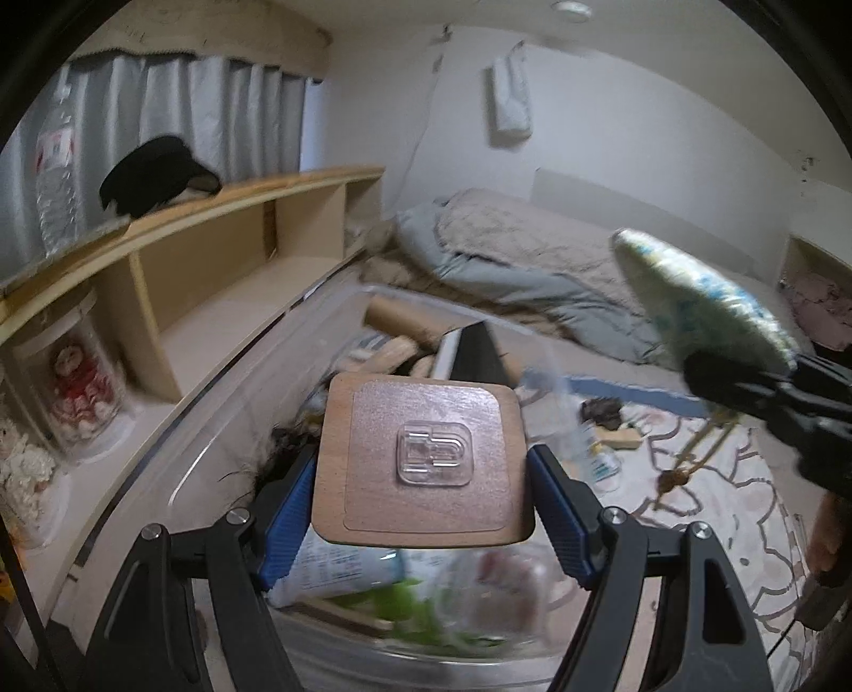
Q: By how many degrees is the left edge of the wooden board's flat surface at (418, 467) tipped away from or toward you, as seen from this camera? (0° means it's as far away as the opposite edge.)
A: toward me by 7°
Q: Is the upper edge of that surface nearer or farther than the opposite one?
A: farther
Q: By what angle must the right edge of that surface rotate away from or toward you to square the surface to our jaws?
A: turn it toward me by 6°
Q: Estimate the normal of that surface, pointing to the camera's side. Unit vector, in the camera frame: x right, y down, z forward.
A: [0.13, -0.60, -0.79]
